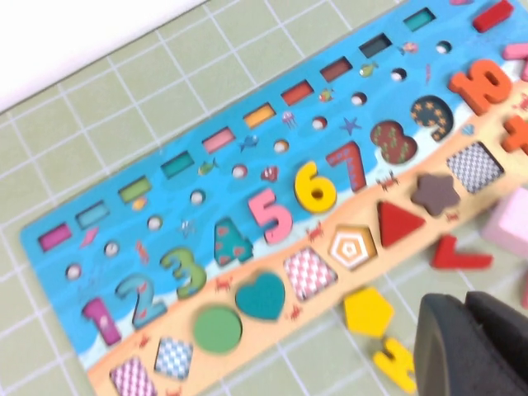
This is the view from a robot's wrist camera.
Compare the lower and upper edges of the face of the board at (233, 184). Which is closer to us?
lower
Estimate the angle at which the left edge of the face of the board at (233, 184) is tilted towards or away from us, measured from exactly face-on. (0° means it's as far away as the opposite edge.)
away by 6°
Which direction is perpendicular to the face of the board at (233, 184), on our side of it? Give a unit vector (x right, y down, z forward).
(-0.04, -0.31, -0.95)
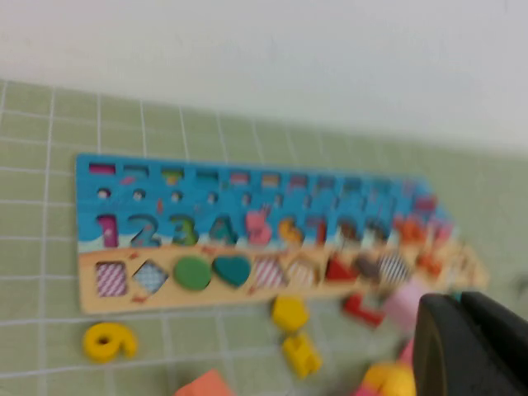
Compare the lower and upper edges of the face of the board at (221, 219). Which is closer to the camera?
lower
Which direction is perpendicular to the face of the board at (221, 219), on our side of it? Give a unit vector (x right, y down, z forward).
(0.36, -0.65, -0.67)
